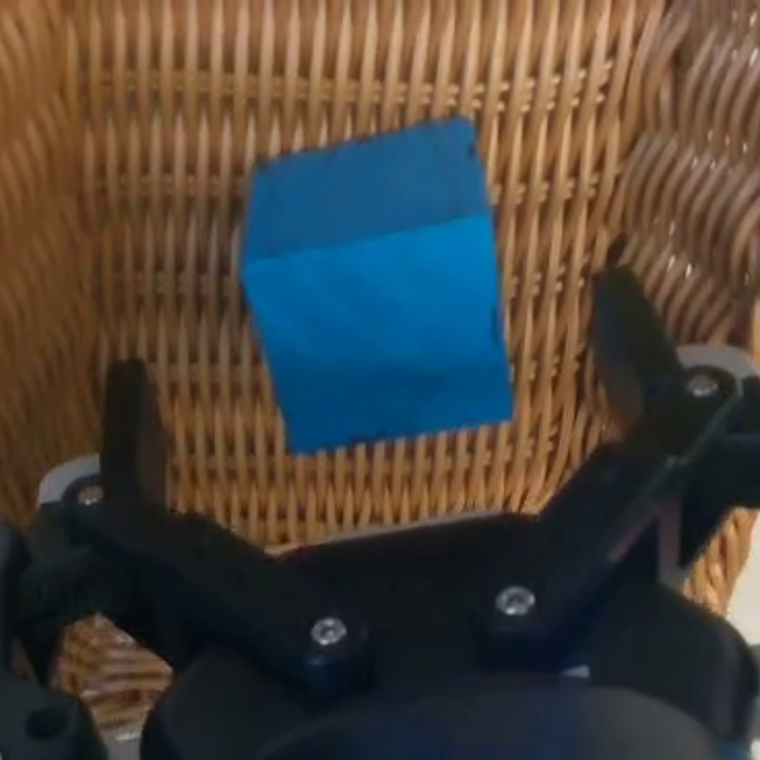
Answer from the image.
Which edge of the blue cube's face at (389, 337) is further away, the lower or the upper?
The lower edge.

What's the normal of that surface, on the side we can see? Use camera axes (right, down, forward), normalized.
[-0.02, 0.53, -0.85]

